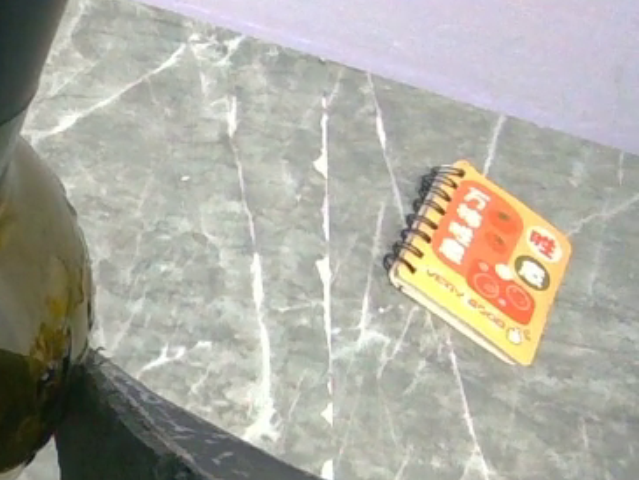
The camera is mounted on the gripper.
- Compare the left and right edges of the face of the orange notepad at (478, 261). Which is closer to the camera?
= left
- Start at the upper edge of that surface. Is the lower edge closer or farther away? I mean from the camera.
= closer
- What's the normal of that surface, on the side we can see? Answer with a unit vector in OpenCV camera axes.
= x=0.57, y=-0.46, z=-0.68
